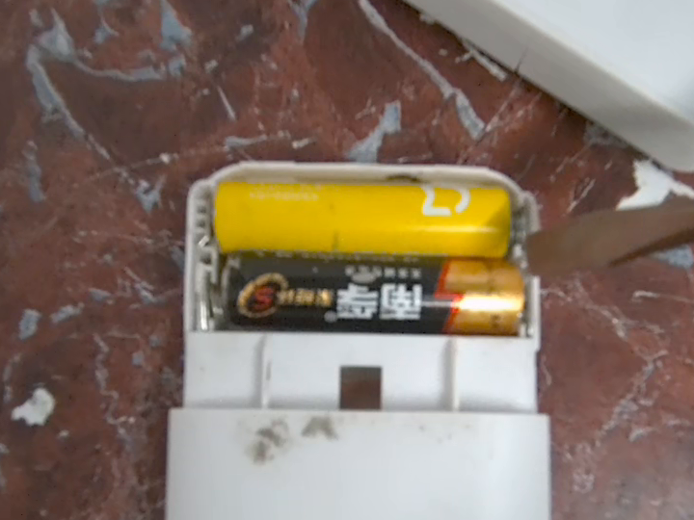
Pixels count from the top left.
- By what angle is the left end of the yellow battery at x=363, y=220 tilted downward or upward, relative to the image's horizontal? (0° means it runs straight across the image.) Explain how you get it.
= Ends: left x=214, y=217; right x=512, y=223
Result: 1 degree upward
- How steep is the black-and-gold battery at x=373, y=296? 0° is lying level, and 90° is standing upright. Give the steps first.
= Ends: right x=525, y=299; left x=222, y=293
Axis, left to right (right, down, forward): (1.00, 0.02, -0.01)
Up: (0.03, -0.25, -0.97)
Result: 2 degrees
